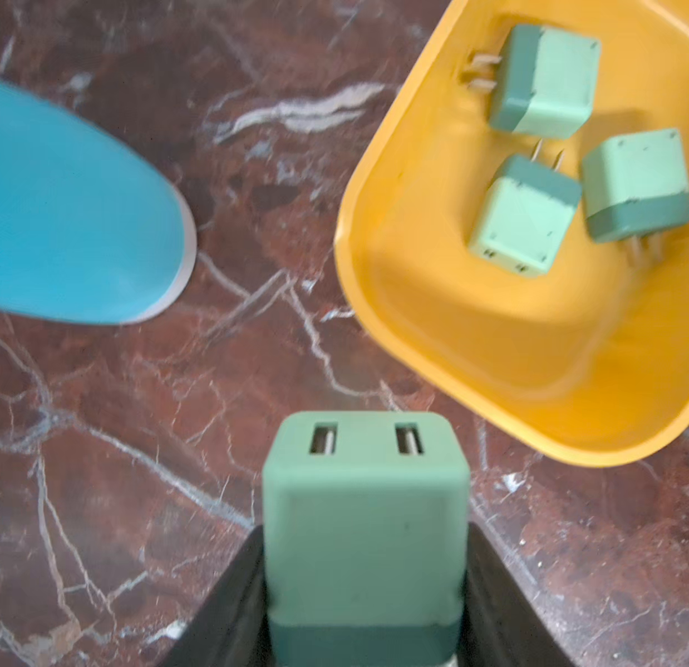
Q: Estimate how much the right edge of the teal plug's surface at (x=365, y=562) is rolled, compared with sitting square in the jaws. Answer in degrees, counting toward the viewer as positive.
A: -1
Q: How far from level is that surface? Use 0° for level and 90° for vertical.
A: 9 degrees
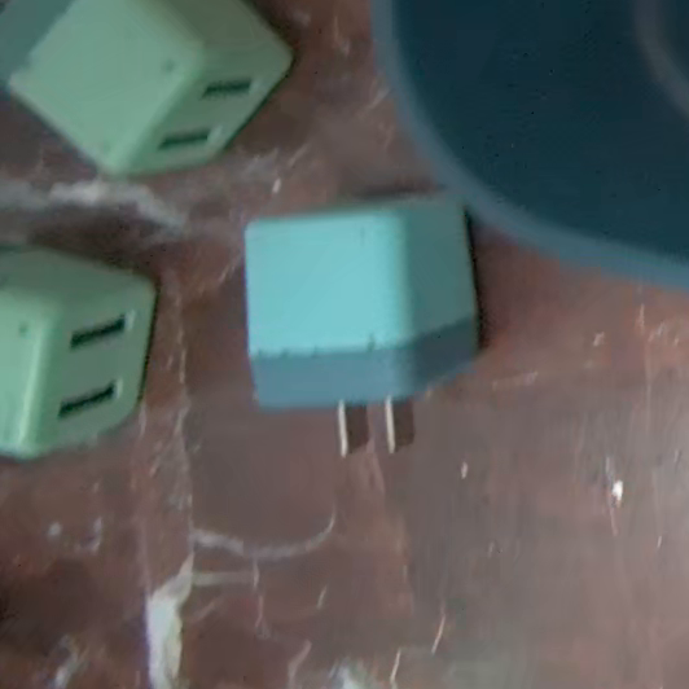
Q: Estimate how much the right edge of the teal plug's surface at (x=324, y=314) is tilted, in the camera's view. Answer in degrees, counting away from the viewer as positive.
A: -47
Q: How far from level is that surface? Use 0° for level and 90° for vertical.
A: 4 degrees
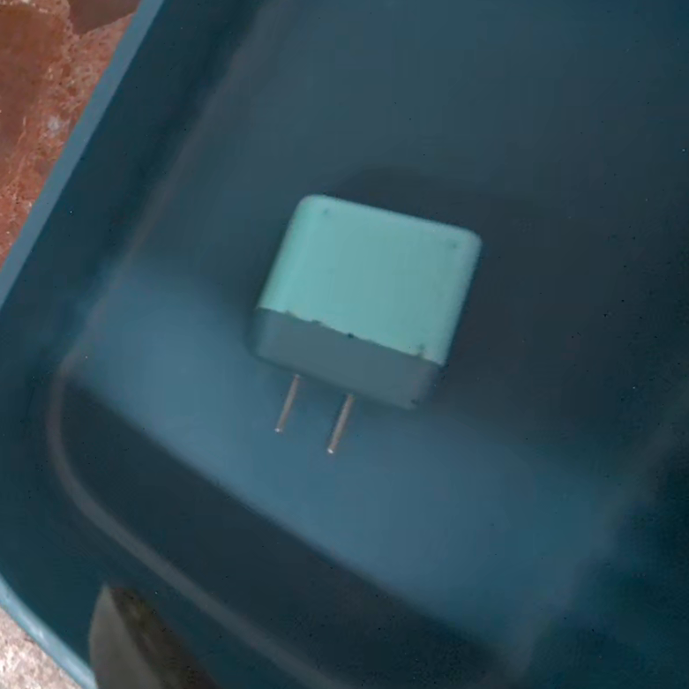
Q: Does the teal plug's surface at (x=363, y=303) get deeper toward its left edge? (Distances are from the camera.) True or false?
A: false
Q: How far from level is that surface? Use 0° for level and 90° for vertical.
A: 1 degree
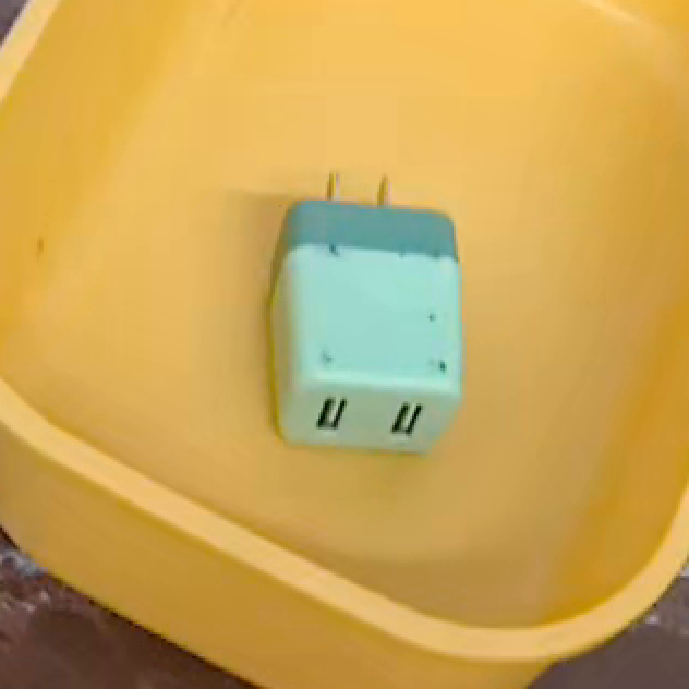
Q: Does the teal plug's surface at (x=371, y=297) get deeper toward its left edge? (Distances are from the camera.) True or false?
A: false
